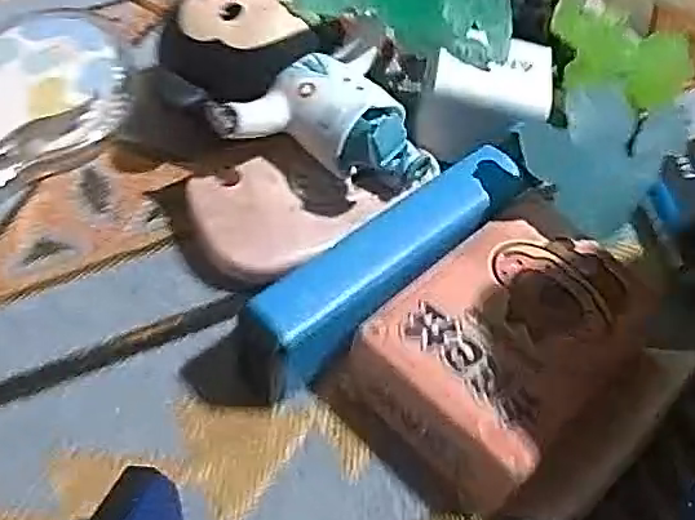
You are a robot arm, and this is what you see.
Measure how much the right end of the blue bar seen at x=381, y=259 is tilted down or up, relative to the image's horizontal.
39° up.

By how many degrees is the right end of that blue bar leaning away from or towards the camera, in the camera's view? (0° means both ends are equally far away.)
31° away from the camera.

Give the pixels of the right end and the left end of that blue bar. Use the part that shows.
x=516, y=150 and x=247, y=370

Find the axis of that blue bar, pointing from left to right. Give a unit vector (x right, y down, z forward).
[0.70, -0.55, 0.46]

